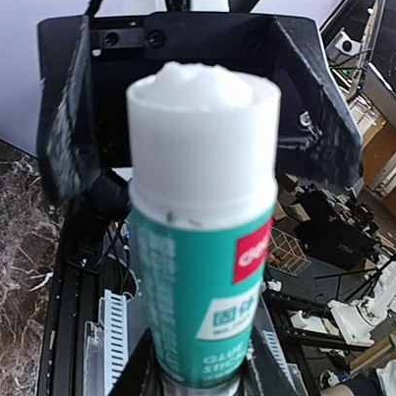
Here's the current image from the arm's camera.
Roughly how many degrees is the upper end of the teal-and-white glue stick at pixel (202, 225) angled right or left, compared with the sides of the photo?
1 degree left.
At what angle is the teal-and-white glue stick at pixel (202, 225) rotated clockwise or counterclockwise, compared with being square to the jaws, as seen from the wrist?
0 degrees.
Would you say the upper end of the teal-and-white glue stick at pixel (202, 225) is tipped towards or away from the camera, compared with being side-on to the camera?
Towards the camera.
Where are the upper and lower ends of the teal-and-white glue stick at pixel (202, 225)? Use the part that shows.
(199, 63) and (204, 387)
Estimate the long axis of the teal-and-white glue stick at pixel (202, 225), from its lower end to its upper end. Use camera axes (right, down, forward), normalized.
[-0.02, -0.87, -0.49]
